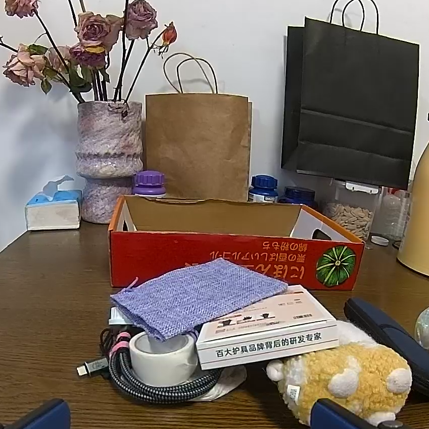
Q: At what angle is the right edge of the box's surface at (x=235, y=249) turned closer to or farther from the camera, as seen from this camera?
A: Farther from the camera by 13°
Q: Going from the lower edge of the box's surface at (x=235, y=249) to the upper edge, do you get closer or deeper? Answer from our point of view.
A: Closer
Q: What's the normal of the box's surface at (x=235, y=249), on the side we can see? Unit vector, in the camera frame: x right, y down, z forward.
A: (0.16, 0.29, -0.94)
